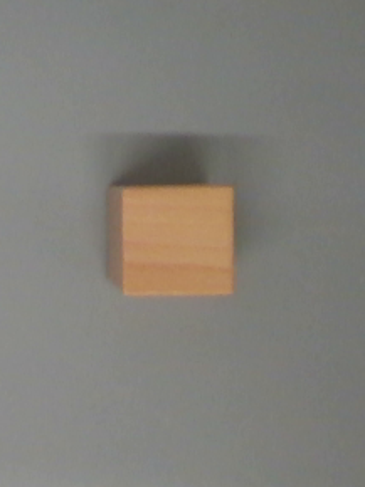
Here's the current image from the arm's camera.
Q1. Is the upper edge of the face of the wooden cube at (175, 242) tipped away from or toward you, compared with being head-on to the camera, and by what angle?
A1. 5° toward me.

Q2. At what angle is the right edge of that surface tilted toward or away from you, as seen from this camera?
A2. 11° away from me.

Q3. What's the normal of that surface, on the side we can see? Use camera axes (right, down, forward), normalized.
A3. [0.20, 0.08, -0.98]

